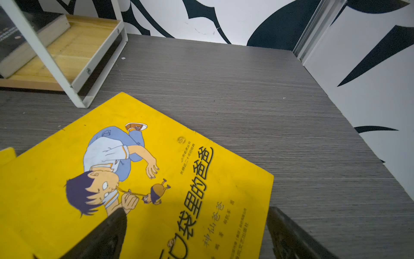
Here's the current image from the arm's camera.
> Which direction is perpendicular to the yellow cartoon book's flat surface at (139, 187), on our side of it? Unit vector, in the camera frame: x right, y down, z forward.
[0.21, -0.62, -0.76]
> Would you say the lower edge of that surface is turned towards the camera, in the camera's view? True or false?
true
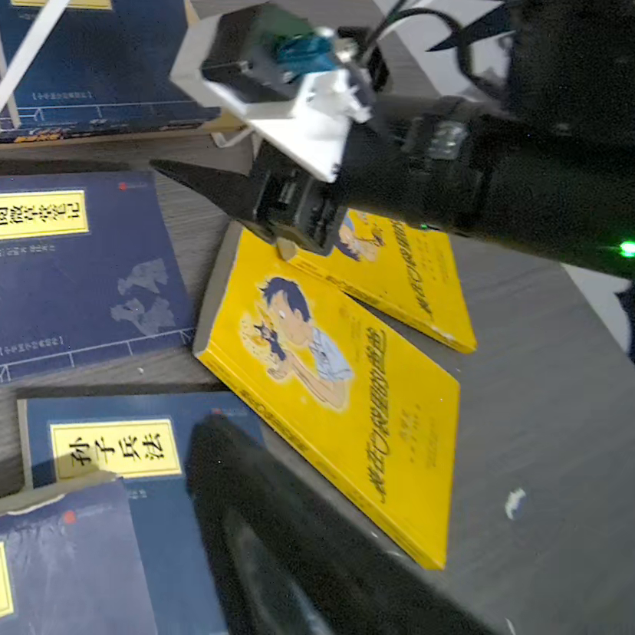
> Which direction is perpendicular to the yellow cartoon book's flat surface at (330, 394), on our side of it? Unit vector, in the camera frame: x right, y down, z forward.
[0.76, -0.31, -0.57]
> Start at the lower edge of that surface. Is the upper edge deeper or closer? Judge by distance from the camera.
deeper
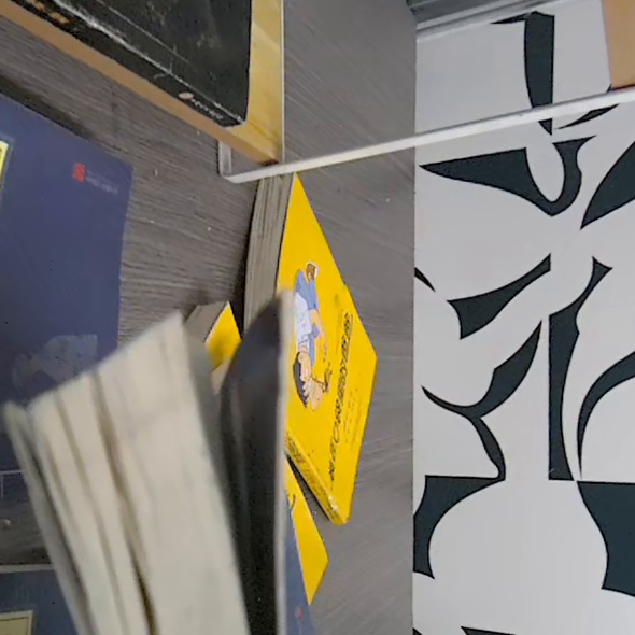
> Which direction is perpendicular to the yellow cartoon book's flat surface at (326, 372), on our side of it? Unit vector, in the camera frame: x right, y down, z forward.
[0.94, -0.05, -0.33]
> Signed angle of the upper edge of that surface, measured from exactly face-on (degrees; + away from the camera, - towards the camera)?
3
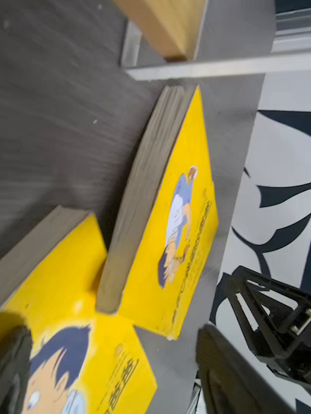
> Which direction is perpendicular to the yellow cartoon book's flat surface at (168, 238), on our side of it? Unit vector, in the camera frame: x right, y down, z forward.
[0.91, 0.22, -0.35]
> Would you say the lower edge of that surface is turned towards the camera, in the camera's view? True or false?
false
